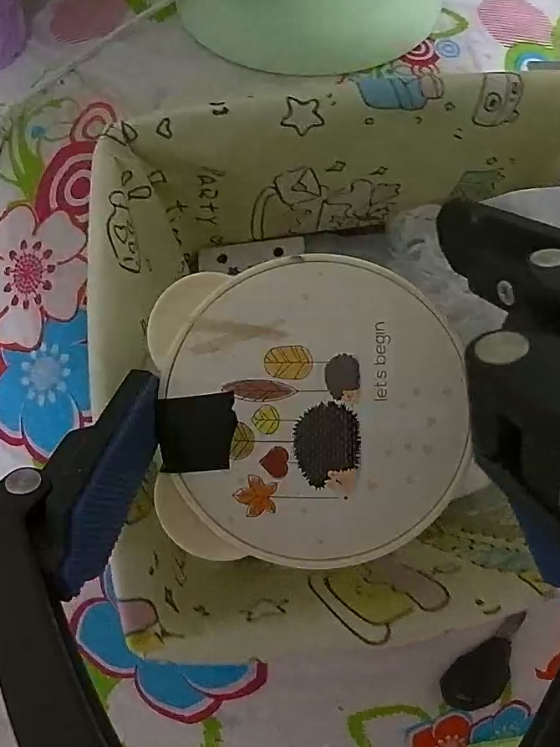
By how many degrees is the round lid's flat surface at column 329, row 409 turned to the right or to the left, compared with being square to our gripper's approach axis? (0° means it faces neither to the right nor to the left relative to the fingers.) 1° left.
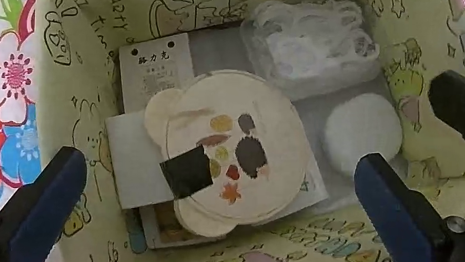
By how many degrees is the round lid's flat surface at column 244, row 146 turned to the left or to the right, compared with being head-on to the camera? 25° right.
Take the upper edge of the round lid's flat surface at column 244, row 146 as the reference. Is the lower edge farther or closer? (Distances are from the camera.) Closer.
